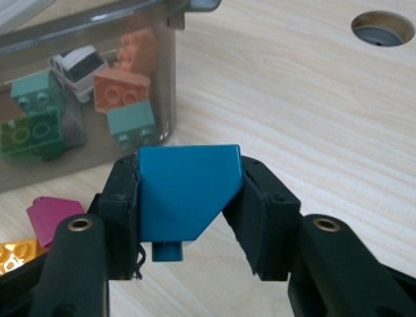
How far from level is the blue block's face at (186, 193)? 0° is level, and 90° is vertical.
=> 19 degrees
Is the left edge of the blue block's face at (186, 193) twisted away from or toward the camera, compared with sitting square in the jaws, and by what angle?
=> 2 degrees away from the camera
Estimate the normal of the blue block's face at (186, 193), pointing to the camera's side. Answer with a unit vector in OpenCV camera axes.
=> x=0.13, y=-0.21, z=-0.97
